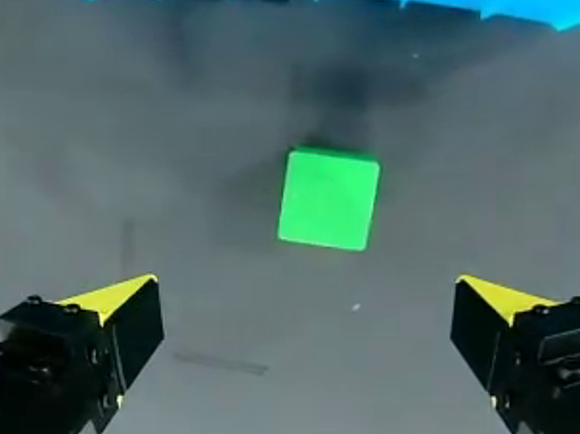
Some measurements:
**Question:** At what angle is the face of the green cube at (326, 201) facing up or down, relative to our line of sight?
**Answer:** 10 degrees down

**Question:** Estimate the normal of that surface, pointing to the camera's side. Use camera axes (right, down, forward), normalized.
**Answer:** (-0.08, 0.22, -0.97)

